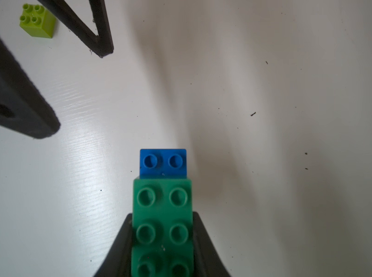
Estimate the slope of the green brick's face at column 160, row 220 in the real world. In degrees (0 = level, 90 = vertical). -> 4 degrees
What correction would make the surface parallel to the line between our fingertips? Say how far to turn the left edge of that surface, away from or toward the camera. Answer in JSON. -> {"turn": "toward", "degrees": 2}
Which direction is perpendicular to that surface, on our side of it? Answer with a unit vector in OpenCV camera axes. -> [0.14, -0.16, -0.98]
